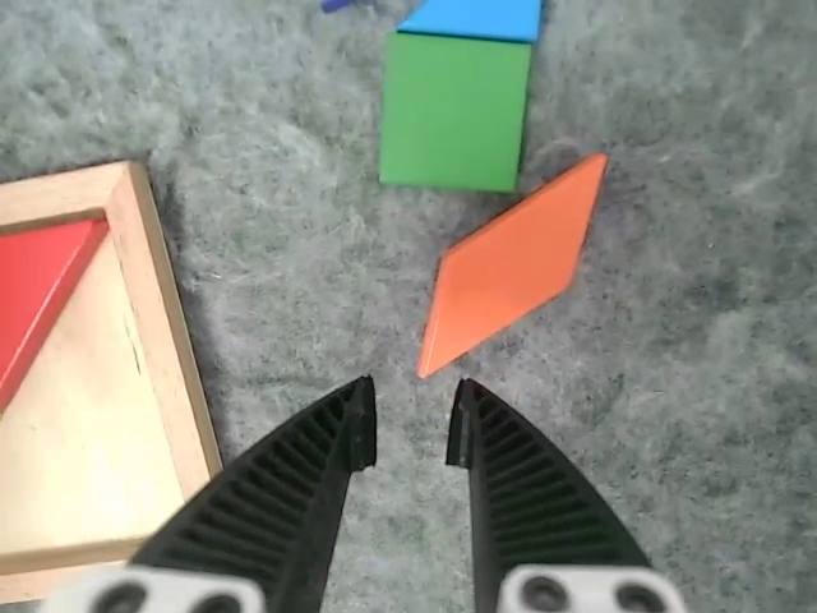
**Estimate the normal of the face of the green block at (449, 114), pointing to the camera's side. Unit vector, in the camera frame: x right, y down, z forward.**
x=-0.03, y=0.23, z=-0.97

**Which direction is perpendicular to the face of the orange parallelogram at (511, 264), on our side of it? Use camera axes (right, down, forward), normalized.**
x=0.02, y=0.28, z=-0.96

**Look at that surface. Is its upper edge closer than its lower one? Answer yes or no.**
yes

